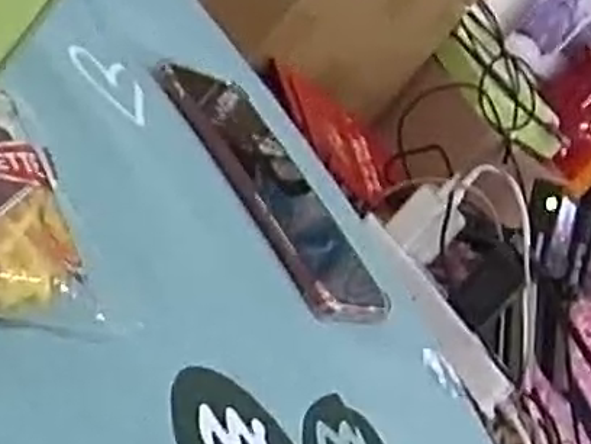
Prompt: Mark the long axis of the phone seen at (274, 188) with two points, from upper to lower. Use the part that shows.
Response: (173, 52) and (368, 329)

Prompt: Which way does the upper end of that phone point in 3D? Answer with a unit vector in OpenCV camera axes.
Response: [-0.56, -0.76, 0.34]

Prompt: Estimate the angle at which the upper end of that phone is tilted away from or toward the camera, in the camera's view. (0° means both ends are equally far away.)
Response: away by 23 deg

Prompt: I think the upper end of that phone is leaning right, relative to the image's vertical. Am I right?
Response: no

